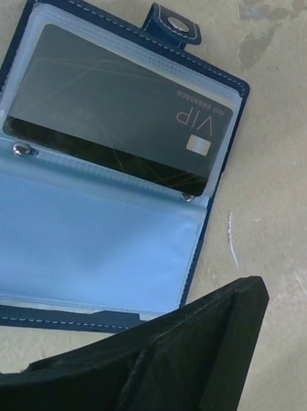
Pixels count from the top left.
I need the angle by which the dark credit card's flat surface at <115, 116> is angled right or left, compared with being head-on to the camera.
Right by 1 degree

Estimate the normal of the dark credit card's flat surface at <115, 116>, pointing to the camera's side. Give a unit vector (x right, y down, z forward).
[0.07, 0.09, -0.99]

